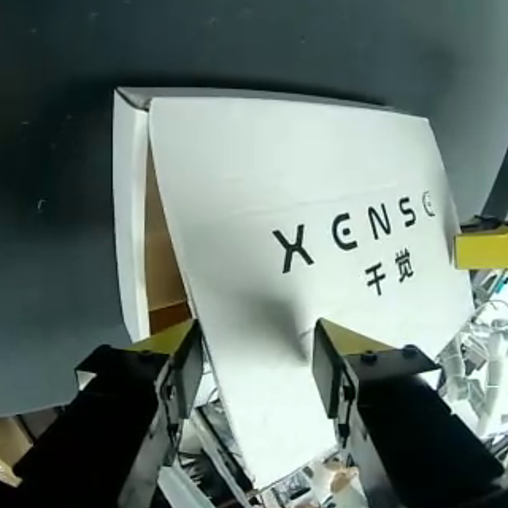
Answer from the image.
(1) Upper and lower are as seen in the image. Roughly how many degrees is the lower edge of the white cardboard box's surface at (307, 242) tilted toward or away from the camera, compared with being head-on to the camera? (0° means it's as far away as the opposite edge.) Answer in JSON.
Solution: {"direction": "toward", "degrees": 5}
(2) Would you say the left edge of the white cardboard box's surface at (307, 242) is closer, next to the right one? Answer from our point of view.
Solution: Yep.
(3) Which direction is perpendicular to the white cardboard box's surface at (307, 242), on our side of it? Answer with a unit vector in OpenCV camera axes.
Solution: (0.50, -0.03, -0.86)
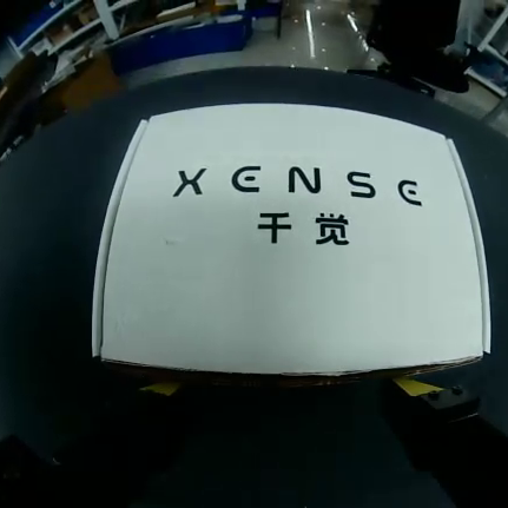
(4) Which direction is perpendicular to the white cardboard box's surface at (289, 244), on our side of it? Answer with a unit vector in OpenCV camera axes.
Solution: (-0.07, -0.29, -0.96)
